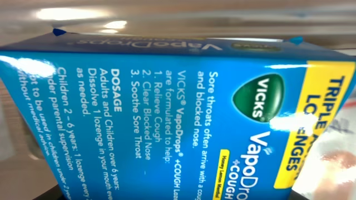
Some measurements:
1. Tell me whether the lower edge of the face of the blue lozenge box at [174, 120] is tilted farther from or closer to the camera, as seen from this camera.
Farther
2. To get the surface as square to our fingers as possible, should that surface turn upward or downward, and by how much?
Turn it 1° down
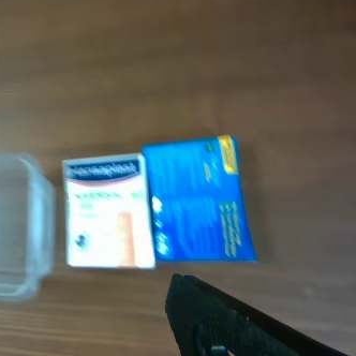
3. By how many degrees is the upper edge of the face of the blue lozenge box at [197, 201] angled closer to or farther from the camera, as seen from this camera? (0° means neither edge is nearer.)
6° farther
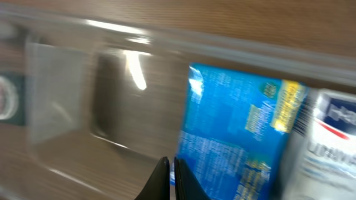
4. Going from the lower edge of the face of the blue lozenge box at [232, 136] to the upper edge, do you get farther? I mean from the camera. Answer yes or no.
No
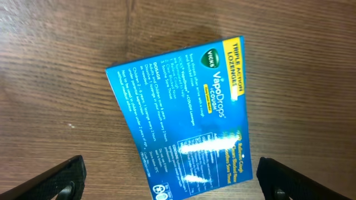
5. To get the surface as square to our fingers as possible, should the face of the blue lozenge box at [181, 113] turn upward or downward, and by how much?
Turn it 6° down
